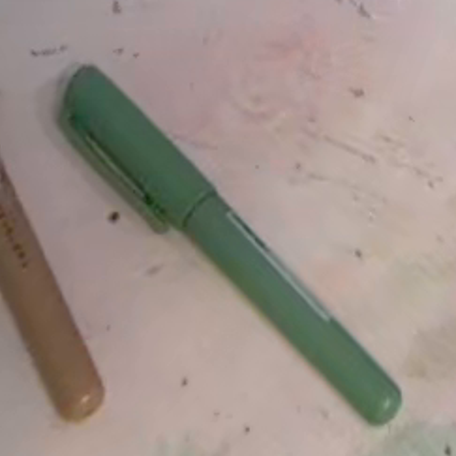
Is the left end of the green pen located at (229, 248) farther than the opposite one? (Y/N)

Y

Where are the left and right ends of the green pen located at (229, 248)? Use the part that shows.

(62, 84) and (398, 412)

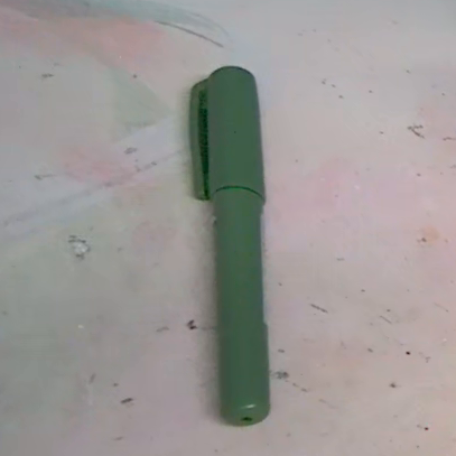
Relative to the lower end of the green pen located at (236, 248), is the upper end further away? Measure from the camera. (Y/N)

Y

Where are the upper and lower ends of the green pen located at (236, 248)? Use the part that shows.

(221, 64) and (251, 424)

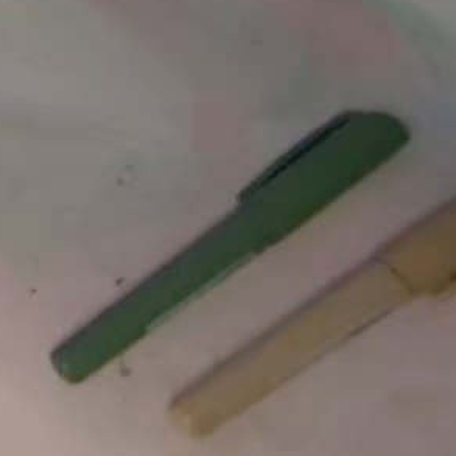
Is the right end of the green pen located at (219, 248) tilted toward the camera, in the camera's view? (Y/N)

N

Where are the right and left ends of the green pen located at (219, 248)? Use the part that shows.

(392, 114) and (57, 373)

